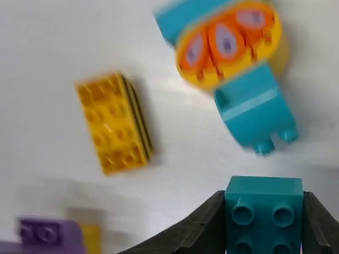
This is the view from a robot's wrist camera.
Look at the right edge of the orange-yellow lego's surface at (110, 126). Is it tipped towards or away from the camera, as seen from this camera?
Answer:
towards
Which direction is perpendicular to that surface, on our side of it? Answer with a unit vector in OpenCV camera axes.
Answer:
(-0.35, 0.03, -0.94)
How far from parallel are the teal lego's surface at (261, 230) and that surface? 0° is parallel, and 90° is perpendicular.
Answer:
10°
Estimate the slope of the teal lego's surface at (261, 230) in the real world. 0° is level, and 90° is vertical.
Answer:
9°
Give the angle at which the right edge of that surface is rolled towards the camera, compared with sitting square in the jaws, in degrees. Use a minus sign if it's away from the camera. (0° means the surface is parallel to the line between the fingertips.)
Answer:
-1
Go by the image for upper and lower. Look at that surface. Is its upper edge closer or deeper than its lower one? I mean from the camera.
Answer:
closer
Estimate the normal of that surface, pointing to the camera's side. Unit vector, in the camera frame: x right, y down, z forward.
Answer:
(-0.29, 0.19, -0.94)
